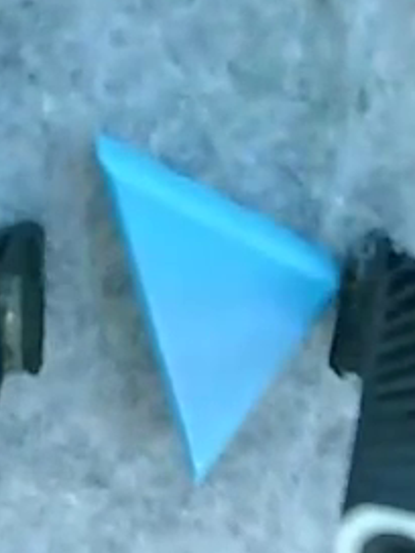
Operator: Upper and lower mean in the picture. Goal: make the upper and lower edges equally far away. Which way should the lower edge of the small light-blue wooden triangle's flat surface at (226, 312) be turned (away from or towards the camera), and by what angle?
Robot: Turn it towards the camera by 14°.
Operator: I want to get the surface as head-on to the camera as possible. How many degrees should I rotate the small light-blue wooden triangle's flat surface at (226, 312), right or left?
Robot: Turn it left by 9°.
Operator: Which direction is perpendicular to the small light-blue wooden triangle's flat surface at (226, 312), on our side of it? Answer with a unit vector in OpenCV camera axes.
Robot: x=0.13, y=0.21, z=-0.97
